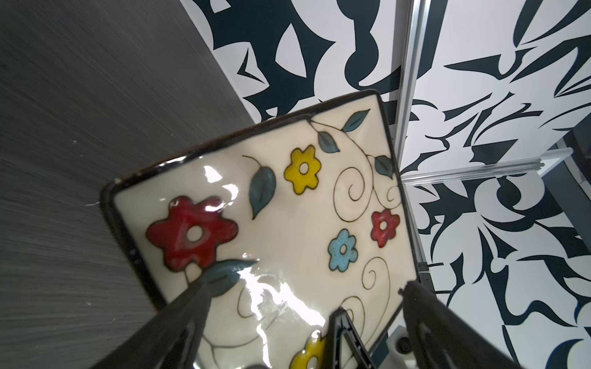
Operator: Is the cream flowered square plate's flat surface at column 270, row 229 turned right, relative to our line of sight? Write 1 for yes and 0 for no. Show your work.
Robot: Normal (right, down, forward): x=0.52, y=0.06, z=-0.85
Result: 1
